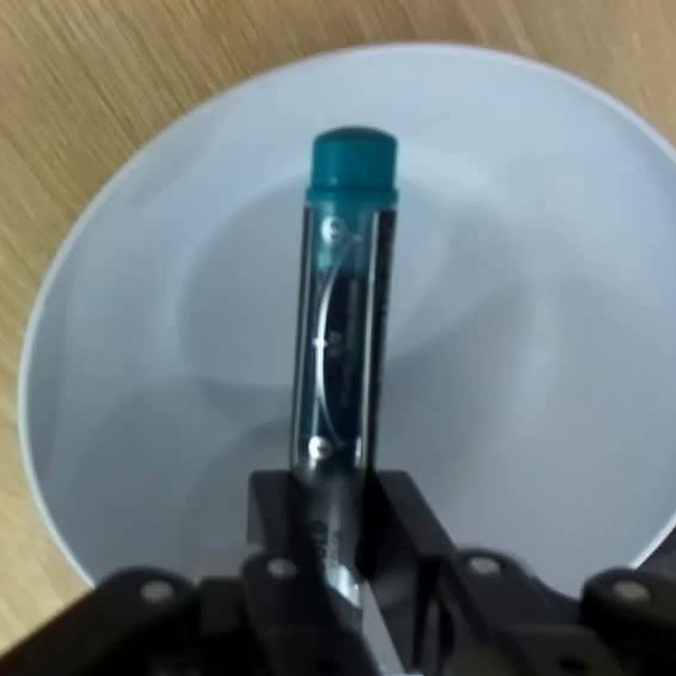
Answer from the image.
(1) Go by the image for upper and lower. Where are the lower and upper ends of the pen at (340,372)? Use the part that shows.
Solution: (328,605) and (352,128)
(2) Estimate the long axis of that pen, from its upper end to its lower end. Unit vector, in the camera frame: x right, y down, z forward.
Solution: [-0.04, 0.99, 0.11]
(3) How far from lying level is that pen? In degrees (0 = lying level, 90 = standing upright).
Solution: 17 degrees
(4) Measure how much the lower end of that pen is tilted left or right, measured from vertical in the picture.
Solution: left by 3 degrees
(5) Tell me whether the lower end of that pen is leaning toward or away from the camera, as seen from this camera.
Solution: away from the camera
